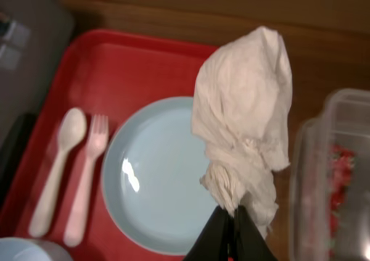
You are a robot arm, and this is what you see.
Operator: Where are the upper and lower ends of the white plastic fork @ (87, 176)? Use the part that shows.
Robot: (103, 115) and (69, 246)
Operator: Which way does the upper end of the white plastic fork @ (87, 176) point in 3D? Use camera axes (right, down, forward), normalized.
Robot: x=0.17, y=-0.97, z=0.20
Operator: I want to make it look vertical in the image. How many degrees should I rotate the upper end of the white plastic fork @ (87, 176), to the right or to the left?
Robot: Turn it left by 15 degrees.
